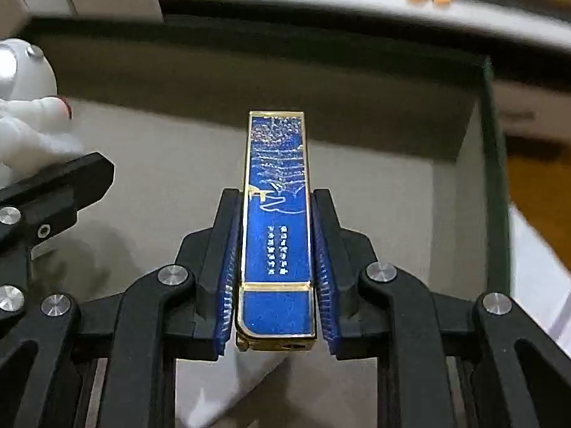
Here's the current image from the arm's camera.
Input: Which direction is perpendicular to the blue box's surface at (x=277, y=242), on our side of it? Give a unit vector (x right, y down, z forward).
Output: x=0.01, y=-0.54, z=-0.84
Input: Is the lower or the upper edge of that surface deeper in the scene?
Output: upper
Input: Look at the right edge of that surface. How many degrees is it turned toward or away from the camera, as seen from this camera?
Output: 0°
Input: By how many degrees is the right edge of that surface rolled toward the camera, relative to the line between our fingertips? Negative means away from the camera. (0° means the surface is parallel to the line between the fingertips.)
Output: 1
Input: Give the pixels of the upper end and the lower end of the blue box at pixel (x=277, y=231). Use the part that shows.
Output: (x=278, y=111) and (x=275, y=350)
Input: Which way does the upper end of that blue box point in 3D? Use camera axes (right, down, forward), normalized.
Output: x=0.00, y=-0.84, z=0.54
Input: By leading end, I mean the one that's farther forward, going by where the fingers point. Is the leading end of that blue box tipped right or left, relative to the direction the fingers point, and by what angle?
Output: 1° right
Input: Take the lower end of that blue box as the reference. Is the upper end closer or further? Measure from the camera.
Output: further
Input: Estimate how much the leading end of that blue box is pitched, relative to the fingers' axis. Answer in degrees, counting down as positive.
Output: -26
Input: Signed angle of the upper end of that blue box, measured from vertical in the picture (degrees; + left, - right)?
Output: -1
